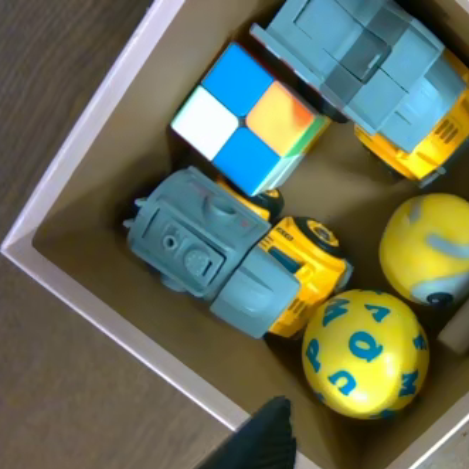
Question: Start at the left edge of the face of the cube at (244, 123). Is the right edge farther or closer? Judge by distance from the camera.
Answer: closer

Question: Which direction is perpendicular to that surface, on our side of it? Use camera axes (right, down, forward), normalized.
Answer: x=-0.36, y=0.20, z=-0.91

